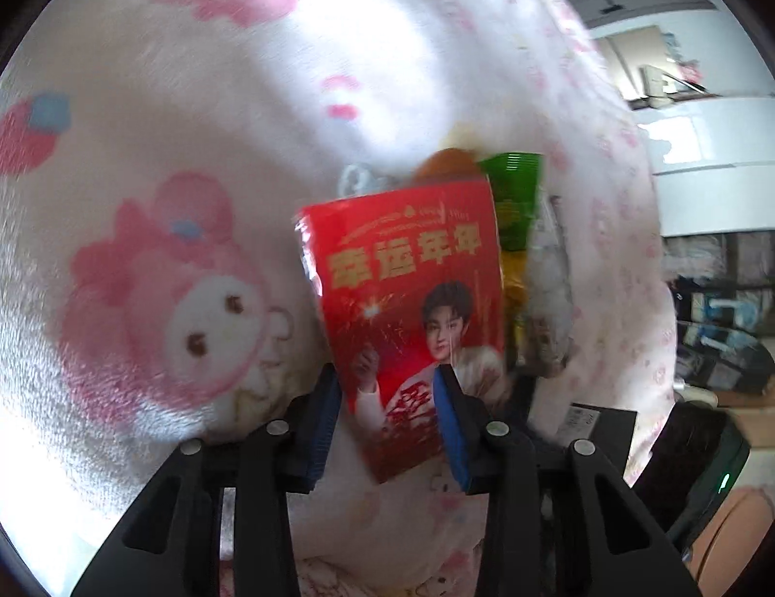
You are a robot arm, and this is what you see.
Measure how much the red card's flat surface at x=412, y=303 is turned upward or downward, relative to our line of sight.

14° downward

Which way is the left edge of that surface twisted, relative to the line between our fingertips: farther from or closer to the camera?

closer to the camera

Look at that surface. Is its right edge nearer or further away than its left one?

further away

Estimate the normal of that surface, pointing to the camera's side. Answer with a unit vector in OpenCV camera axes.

x=0.43, y=0.20, z=-0.88

